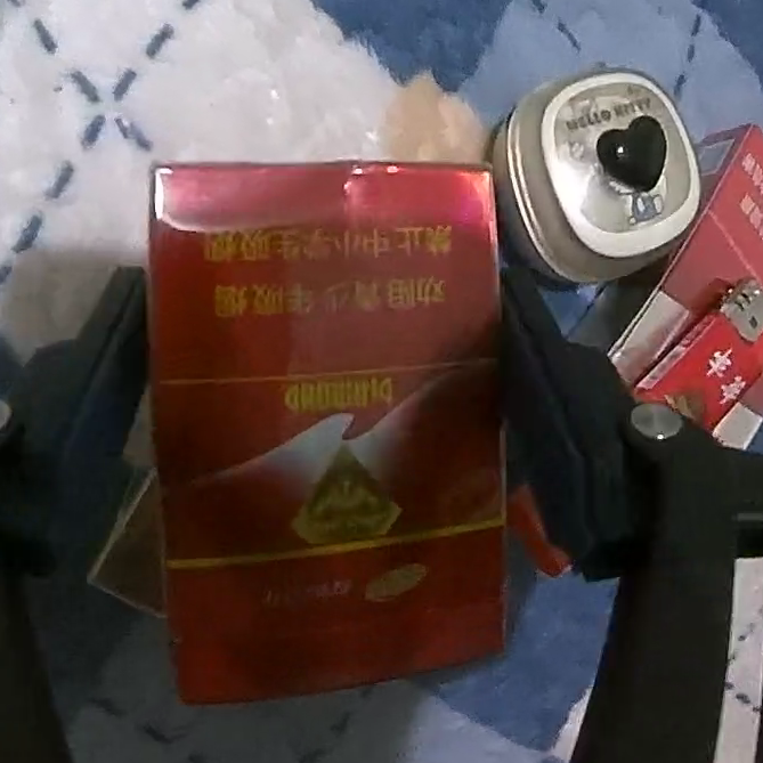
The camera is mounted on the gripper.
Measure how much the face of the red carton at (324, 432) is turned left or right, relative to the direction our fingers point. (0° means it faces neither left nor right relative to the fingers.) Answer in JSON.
{"direction": "right", "degrees": 15}

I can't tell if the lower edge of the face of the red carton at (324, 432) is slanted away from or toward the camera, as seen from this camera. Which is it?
Away

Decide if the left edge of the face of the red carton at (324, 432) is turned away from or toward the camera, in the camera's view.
Toward

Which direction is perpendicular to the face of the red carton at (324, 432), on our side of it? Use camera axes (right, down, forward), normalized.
[0.33, 0.11, -0.94]

